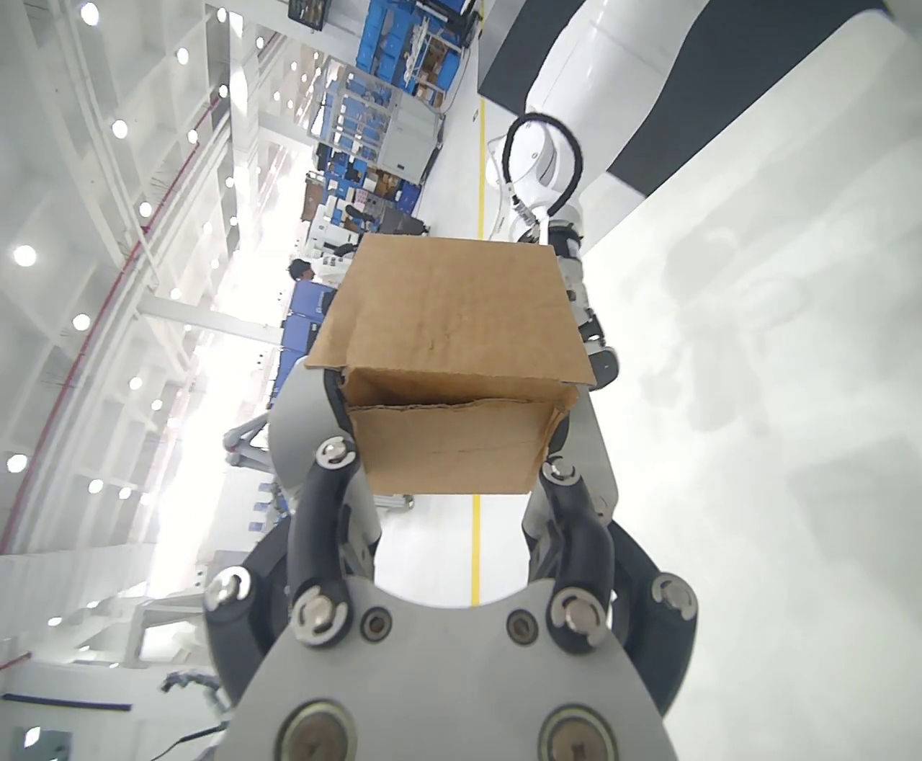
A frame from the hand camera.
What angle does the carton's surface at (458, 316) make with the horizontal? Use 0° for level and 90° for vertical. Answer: 67°
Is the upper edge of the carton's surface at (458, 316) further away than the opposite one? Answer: Yes
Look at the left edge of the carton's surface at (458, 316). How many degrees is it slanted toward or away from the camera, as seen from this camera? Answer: 4° toward
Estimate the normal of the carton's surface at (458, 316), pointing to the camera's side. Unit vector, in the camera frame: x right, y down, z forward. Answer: x=0.05, y=-0.66, z=-0.75
